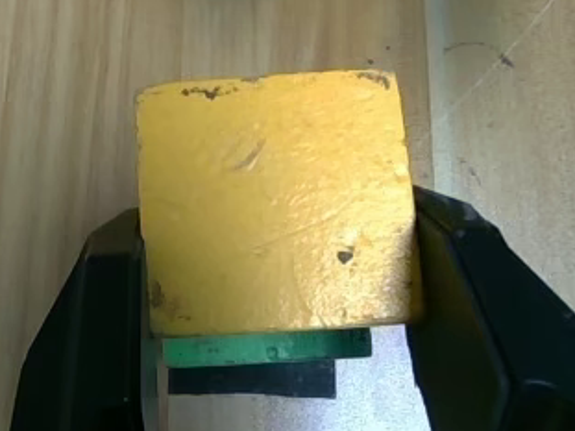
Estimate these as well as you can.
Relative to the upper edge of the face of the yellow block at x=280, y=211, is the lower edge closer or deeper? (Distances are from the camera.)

closer

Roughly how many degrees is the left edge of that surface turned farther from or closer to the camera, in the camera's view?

3 degrees closer to the camera

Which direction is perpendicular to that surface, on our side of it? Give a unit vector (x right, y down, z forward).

(0.06, -0.15, -0.99)

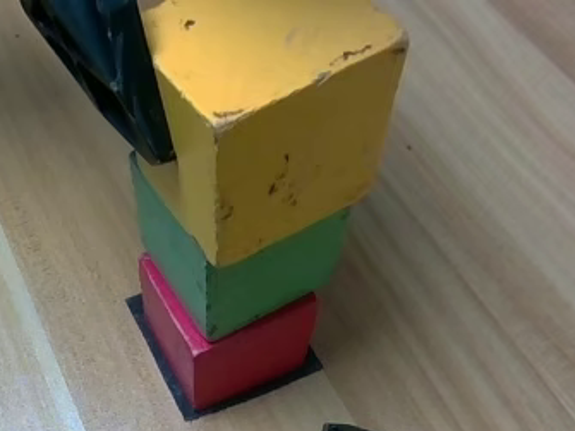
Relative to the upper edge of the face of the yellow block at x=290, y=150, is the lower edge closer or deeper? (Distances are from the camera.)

deeper

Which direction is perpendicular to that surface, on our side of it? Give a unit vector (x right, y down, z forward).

(0.55, 0.58, -0.61)

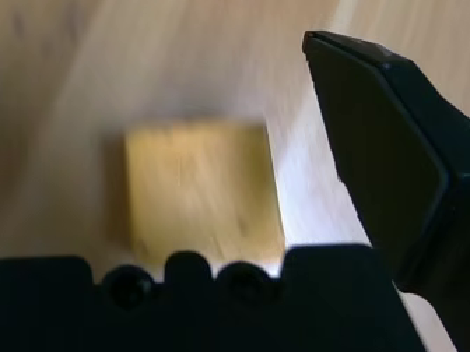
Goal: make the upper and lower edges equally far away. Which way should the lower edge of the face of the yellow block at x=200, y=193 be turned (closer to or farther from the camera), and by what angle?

turn it 2 degrees farther from the camera

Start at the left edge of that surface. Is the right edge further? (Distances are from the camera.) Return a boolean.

true

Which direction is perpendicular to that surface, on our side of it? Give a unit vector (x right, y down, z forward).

(0.21, -0.07, -0.97)

